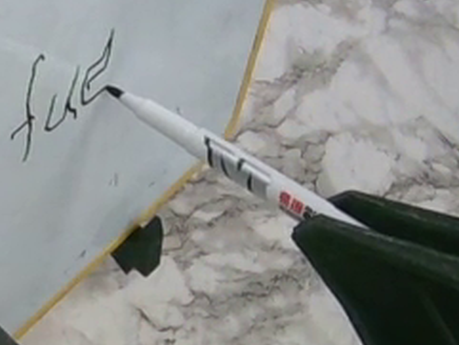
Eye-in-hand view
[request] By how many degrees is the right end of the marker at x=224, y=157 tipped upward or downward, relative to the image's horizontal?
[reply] 31° down
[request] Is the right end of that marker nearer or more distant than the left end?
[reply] Nearer
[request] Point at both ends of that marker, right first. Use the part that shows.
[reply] x=356, y=236 and x=106, y=87
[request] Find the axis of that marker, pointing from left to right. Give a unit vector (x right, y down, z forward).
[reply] x=0.82, y=0.55, z=-0.17
